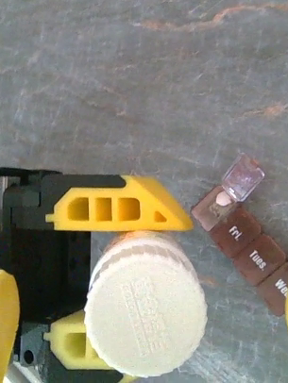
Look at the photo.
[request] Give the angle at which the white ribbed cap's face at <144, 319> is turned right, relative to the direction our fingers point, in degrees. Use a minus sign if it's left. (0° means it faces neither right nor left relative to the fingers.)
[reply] -2
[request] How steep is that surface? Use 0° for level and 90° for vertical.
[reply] 24 degrees
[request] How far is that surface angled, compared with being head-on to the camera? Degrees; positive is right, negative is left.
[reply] -3
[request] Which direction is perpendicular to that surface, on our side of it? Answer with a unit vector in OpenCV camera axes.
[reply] [-0.05, 0.04, -1.00]
